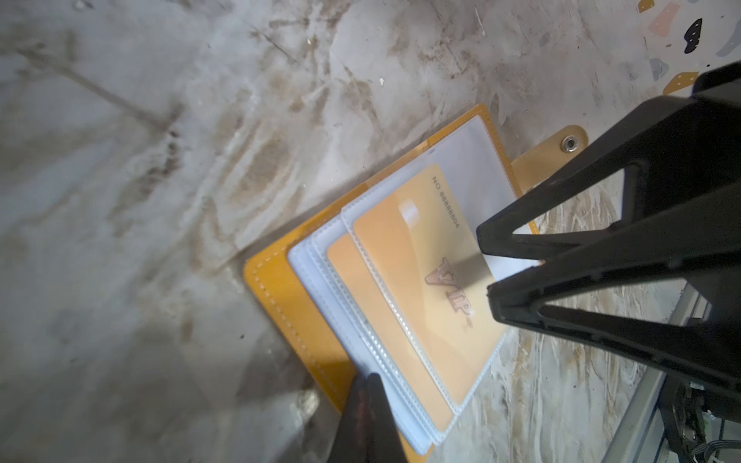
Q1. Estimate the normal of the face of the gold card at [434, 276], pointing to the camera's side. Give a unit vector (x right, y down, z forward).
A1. [0.53, -0.16, -0.84]

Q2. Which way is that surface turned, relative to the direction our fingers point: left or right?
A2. Right.

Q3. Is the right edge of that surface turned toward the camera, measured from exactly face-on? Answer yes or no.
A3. No.

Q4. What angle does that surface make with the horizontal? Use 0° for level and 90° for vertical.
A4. 0°.

